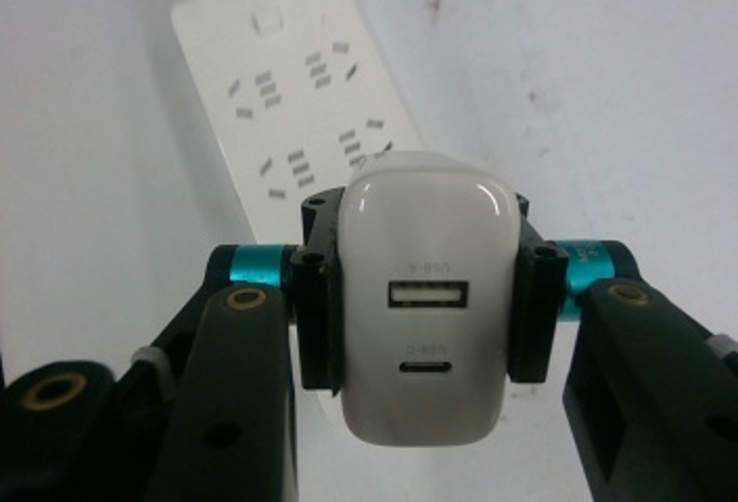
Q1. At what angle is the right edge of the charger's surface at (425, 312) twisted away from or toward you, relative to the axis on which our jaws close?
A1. 0°

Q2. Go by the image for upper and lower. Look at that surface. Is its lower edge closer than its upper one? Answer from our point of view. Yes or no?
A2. No

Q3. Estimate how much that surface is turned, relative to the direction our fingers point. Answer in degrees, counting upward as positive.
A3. 4

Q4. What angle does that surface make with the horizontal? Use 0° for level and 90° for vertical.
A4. 24°

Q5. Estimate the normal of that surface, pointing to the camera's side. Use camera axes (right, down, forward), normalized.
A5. [-0.01, 0.24, -0.97]

